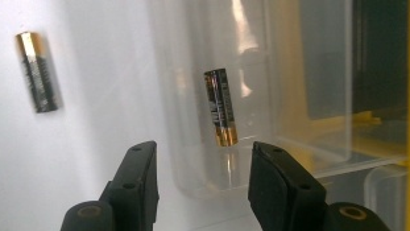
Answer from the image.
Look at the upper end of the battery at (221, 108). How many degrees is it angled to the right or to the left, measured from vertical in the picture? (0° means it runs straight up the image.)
to the left by 10 degrees
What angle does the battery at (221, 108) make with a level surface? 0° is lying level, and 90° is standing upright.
4 degrees
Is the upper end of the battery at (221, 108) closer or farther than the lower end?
closer
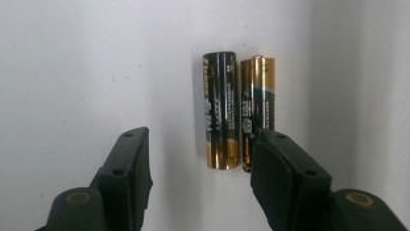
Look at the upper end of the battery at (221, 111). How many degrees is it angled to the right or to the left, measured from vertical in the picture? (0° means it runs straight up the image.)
to the left by 1 degree
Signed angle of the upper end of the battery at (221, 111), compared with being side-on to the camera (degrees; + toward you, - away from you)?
5
